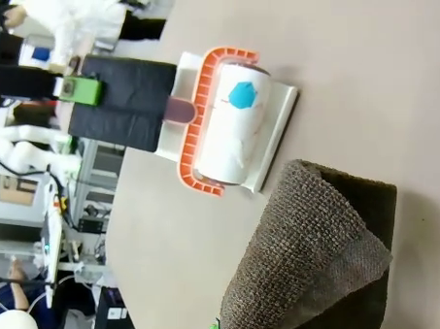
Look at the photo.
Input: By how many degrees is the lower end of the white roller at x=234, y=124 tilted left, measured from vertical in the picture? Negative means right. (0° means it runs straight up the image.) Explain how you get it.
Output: Ends: lower x=220, y=181; upper x=248, y=66
Result: 14
